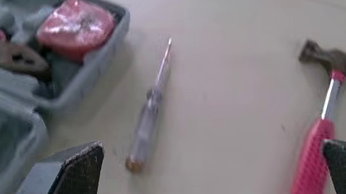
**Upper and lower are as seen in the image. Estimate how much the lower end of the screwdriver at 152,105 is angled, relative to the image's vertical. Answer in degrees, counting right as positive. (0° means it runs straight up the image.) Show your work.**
Ends: lower 133,172; upper 172,38
Result: -16

